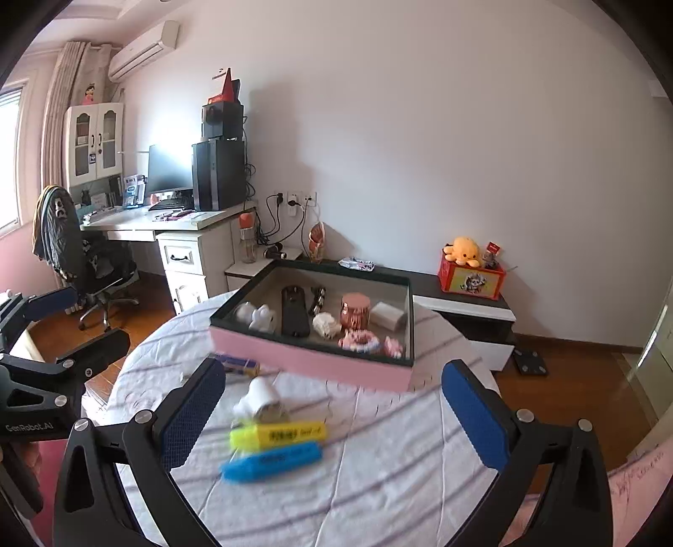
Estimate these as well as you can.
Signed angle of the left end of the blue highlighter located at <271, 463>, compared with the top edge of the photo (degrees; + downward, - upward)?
17
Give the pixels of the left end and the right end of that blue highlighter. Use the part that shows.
<222, 475> and <320, 446>
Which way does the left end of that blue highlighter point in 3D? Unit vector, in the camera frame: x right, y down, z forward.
x=-0.86, y=0.12, z=-0.49
